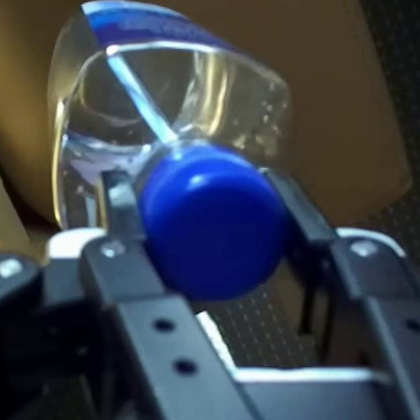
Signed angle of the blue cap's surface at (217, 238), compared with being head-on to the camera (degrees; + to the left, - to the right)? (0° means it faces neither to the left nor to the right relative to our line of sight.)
-12
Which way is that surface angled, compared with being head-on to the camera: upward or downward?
down
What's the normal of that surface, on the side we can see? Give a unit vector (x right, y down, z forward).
(0.19, 0.27, -0.94)
